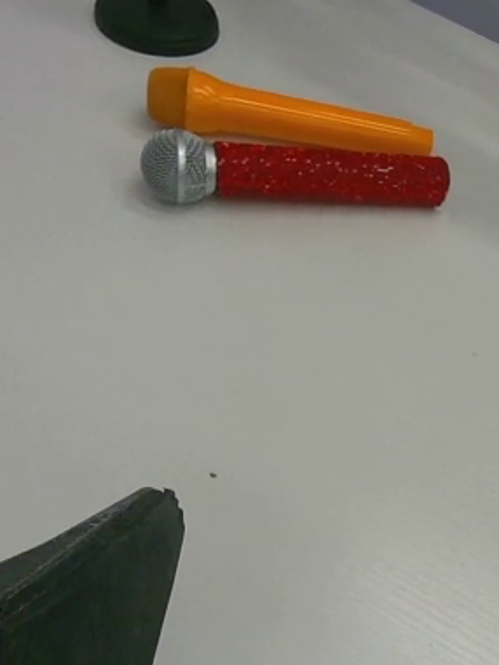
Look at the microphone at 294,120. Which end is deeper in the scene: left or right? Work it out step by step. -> Ends: left 147,95; right 432,143
Axis, right to left (right, down, forward): x=-0.99, y=-0.06, z=-0.11
Result: the right end
